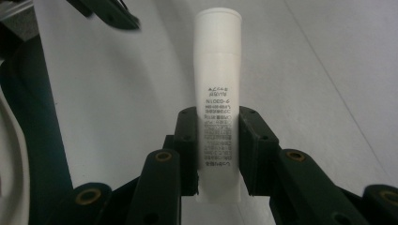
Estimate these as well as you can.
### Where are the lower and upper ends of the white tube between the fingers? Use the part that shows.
216,203 and 218,8

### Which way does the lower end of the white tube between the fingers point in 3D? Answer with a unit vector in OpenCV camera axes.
x=-0.02, y=1.00, z=-0.06

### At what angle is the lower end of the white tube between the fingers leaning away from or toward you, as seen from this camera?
6 deg toward

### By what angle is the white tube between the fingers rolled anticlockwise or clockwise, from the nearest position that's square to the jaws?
1 deg clockwise

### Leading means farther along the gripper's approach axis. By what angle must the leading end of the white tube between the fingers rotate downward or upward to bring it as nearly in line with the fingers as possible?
turn it 68 deg down

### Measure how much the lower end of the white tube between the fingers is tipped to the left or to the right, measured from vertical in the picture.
1 deg left

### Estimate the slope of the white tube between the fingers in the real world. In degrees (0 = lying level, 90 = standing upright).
6 deg

